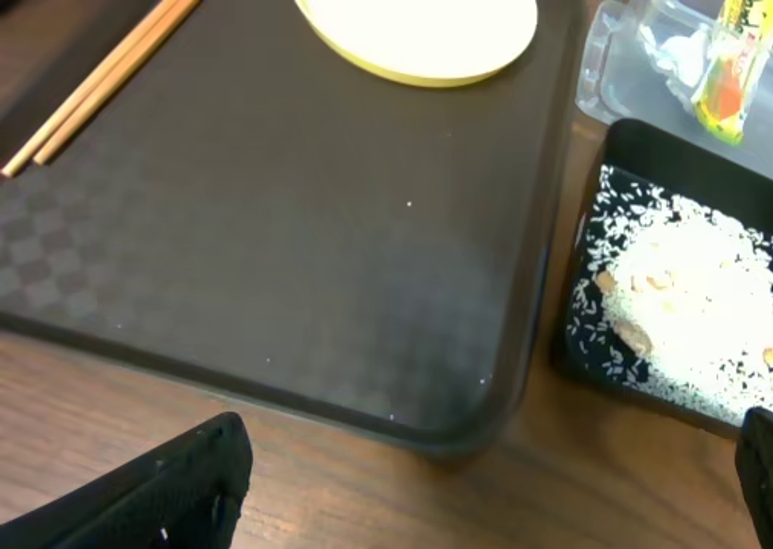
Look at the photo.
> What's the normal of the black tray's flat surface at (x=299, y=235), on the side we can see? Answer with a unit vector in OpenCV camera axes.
[0.09, -0.39, -0.92]
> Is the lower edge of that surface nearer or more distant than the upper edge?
Nearer
